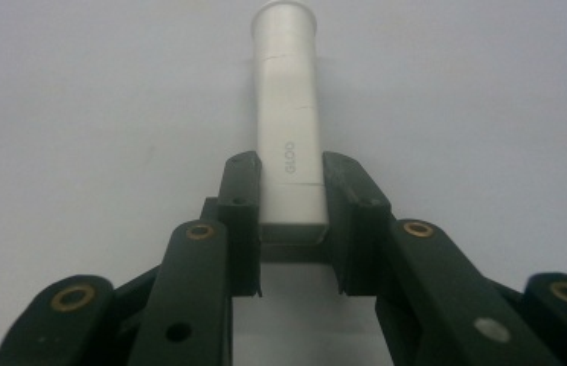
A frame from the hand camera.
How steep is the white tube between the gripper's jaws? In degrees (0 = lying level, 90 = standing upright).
6 degrees.
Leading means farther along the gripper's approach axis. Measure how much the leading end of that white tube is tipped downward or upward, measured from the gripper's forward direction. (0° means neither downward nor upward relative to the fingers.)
49 degrees up.
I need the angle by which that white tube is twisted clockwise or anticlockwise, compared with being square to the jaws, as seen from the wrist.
2 degrees anticlockwise.
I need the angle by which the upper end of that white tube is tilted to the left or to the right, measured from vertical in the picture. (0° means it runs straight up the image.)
3 degrees left.
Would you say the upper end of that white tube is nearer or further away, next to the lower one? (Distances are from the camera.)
Further away.
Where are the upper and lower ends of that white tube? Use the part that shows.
[280, 0] and [294, 244]
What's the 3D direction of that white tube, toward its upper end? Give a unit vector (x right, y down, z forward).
x=-0.04, y=-0.92, z=0.38
